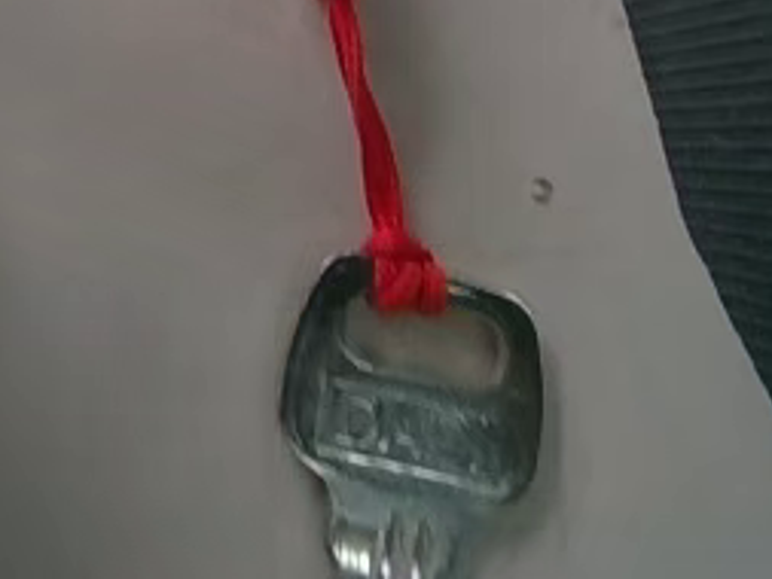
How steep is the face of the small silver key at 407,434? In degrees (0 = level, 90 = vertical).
2 deg
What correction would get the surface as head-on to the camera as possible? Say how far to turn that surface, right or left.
turn it 17 deg left
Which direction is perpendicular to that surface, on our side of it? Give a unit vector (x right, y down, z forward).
x=0.27, y=-0.08, z=-0.96
